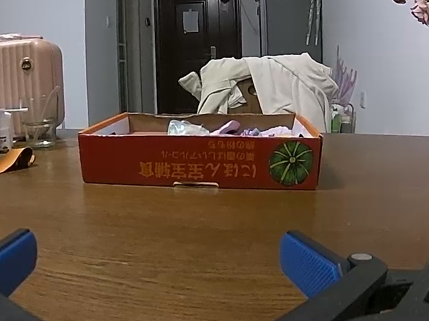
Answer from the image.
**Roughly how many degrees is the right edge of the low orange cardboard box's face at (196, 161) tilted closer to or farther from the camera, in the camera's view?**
7° closer.

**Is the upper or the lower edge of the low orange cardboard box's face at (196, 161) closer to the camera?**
Upper.

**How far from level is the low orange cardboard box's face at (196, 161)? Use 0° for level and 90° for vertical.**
87°.

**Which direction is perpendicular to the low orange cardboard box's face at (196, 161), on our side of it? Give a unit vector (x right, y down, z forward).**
[-0.07, 0.30, -0.95]

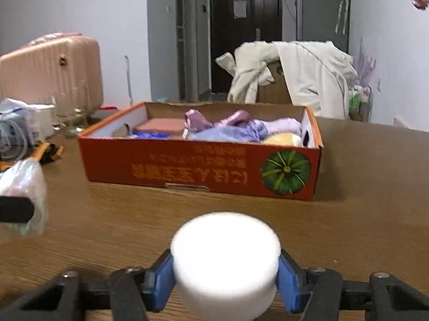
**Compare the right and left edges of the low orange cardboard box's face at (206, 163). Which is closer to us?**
Right.

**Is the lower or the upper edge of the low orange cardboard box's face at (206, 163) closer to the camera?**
Upper.

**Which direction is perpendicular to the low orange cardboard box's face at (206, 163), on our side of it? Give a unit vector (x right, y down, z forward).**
[-0.22, 0.43, -0.88]

